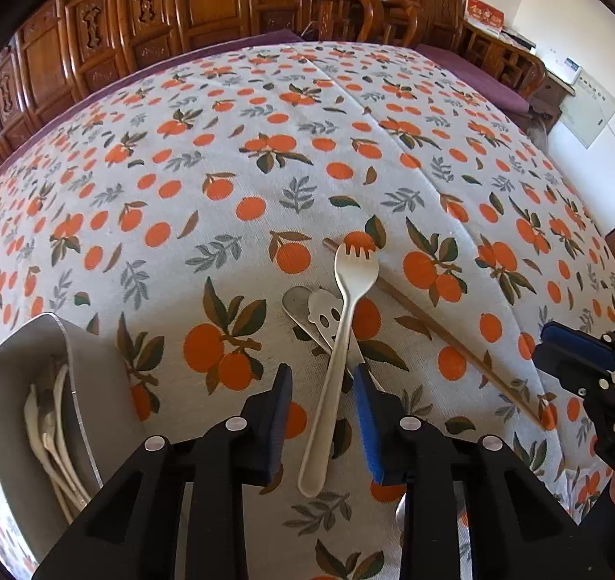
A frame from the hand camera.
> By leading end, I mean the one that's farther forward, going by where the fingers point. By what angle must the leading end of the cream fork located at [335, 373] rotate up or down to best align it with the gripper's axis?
Turn it 61 deg down
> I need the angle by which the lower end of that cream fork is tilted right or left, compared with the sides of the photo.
12 deg left
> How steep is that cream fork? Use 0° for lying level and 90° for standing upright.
8 deg
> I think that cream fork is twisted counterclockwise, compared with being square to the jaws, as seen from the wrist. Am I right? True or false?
False
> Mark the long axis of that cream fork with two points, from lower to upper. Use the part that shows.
[306, 496] and [360, 247]
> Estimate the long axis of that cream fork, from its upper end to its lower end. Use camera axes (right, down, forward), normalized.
(-0.23, 0.94, -0.27)
